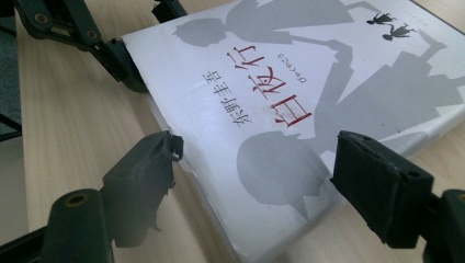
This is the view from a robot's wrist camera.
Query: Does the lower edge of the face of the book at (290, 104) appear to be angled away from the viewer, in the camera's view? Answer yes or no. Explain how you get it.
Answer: Normal (right, down, forward): x=0.06, y=-0.45, z=-0.89
Result: no
